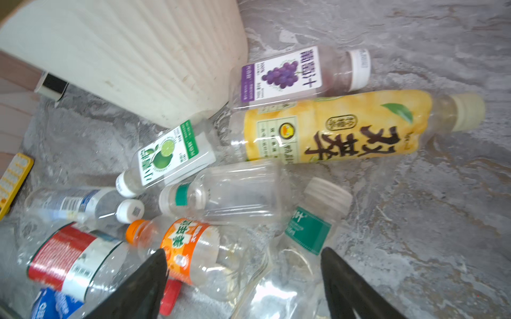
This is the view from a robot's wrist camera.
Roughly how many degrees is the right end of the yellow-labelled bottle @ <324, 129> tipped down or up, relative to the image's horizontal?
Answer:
Up by 6°
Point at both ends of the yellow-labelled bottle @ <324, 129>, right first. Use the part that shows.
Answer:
<484, 113> and <229, 138>
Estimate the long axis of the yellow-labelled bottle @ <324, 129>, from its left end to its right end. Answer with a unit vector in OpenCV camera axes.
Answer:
[0.97, -0.05, -0.25]
